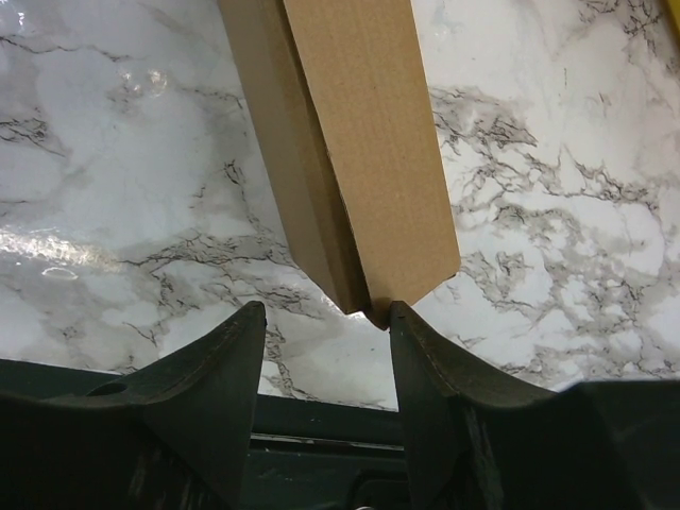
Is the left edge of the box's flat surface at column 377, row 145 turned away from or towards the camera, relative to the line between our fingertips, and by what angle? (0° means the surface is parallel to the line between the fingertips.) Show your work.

Normal (right, down, forward): (0.43, 0.15, -0.89)
Line between the fingertips: (1.00, -0.01, -0.01)
Result: 26 deg towards

